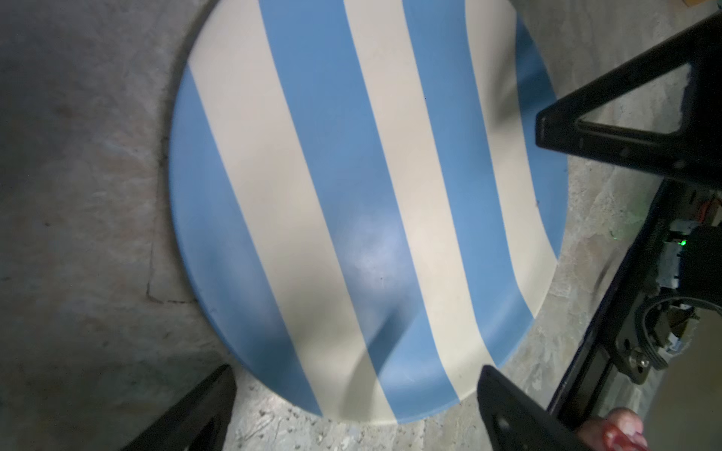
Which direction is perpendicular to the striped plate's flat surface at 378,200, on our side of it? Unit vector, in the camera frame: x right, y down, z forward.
(0.37, 0.06, -0.93)

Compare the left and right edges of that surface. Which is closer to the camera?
the left edge

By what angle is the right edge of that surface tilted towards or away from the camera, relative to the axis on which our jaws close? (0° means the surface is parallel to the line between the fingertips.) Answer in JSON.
{"direction": "away", "degrees": 20}

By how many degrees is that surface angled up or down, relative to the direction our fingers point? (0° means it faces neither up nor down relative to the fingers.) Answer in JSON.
{"direction": "up", "degrees": 22}

